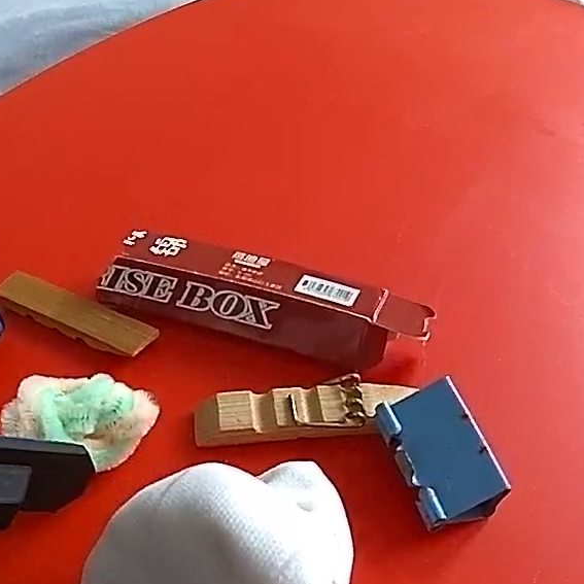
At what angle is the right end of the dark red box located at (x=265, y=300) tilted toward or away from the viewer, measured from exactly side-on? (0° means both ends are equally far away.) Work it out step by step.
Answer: Ends: right (x=424, y=349); left (x=103, y=261)
Axis, left to right (right, down, forward): x=0.93, y=0.26, z=-0.27
Result: 19° toward the viewer
